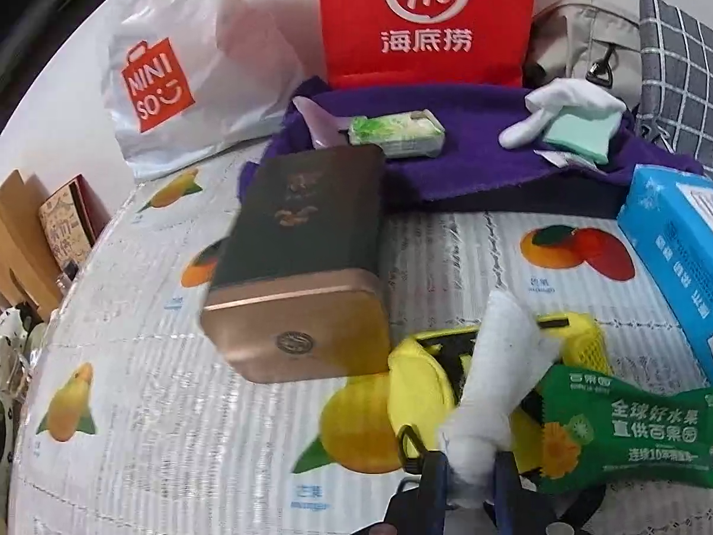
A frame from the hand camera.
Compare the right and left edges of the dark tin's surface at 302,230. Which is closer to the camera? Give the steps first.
Normal (right, down, forward): (-0.15, -0.70, -0.70)
Result: right

